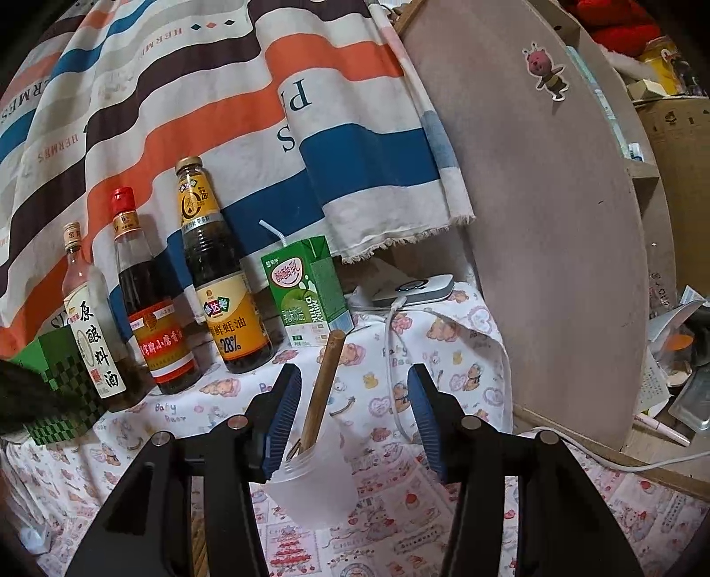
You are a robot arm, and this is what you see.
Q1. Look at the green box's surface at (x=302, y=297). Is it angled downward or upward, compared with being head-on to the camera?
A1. downward

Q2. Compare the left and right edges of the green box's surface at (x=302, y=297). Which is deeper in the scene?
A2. the left edge

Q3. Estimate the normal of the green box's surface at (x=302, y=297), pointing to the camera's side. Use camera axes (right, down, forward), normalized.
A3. x=-0.49, y=0.27, z=-0.83

